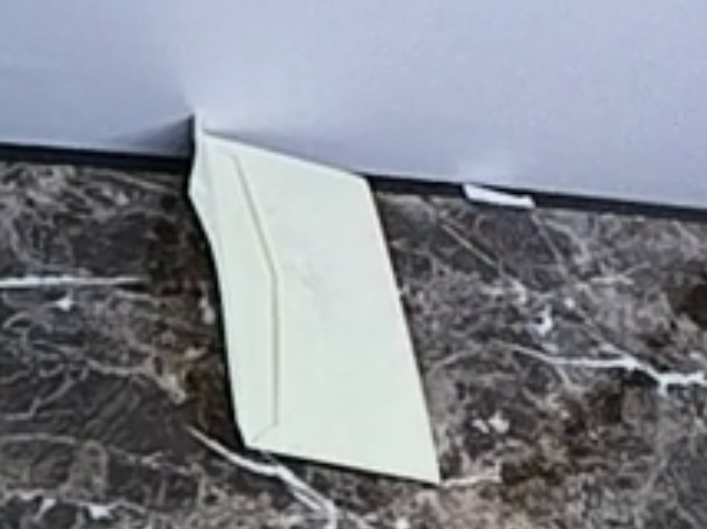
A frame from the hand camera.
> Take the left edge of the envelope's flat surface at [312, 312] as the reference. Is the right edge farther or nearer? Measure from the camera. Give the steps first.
Normal (right, down, forward): x=0.49, y=-0.66, z=-0.58
Result: farther
